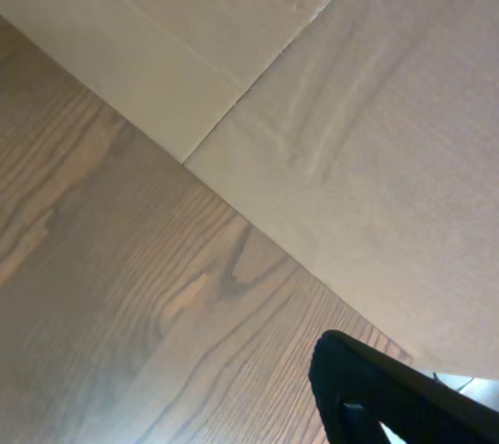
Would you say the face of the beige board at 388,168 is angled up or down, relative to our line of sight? down
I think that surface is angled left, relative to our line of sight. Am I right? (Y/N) Y
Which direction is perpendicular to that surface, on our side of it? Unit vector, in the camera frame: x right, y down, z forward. [-0.52, 0.72, -0.46]
